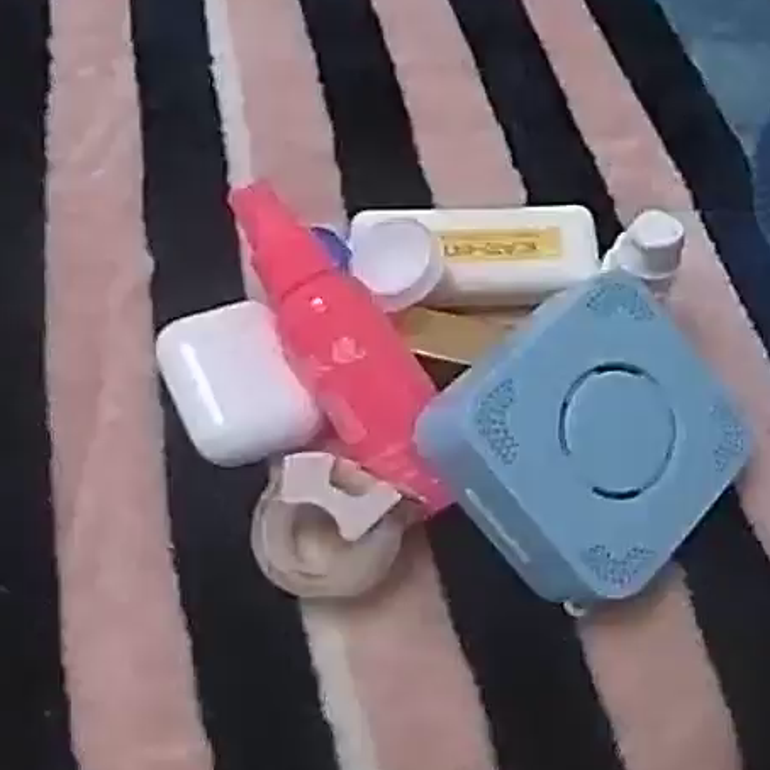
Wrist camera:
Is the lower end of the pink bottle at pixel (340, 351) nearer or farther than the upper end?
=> Nearer
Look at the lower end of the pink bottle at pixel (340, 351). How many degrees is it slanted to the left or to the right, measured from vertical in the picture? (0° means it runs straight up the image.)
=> Right by 28 deg
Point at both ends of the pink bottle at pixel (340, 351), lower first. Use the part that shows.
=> (430, 516) and (254, 180)
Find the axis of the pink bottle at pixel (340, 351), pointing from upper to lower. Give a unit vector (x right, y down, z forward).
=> [0.45, 0.88, -0.16]
